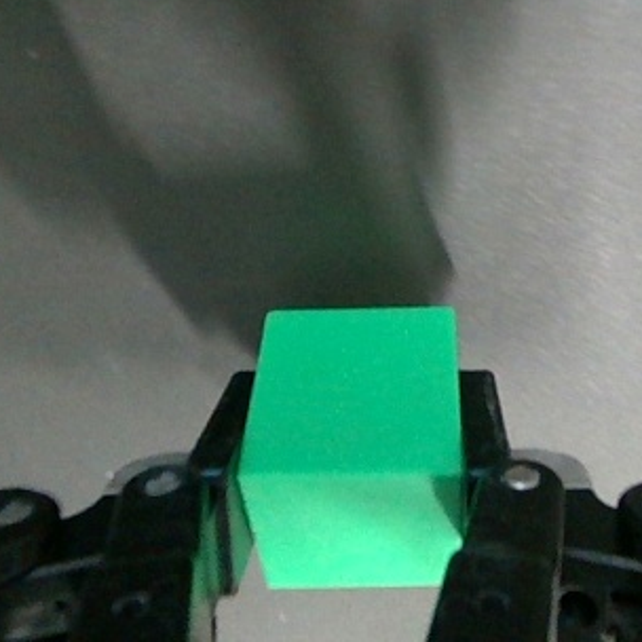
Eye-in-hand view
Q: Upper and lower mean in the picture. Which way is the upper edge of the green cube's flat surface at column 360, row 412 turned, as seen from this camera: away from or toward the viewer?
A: away from the viewer
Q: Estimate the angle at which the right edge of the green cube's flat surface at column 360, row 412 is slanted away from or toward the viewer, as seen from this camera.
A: toward the viewer by 3°
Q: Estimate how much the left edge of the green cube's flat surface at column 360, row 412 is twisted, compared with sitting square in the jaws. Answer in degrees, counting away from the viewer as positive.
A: -1
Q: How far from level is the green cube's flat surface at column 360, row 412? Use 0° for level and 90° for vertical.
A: 89°
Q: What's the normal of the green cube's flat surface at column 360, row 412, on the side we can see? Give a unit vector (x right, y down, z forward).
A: (-0.07, -0.66, -0.75)
